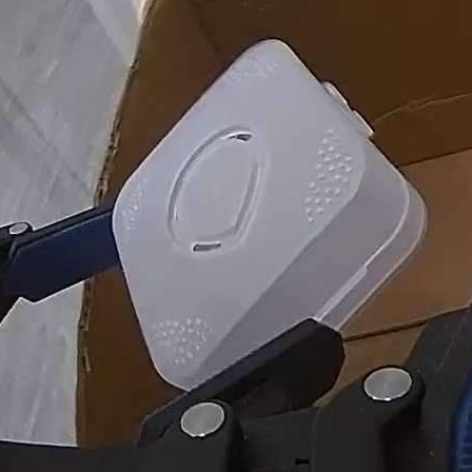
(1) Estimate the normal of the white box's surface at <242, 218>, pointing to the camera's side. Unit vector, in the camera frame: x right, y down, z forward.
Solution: x=-0.68, y=-0.39, z=-0.62
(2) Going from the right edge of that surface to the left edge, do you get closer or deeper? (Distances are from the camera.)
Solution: Deeper.
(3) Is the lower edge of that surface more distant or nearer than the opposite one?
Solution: Nearer.
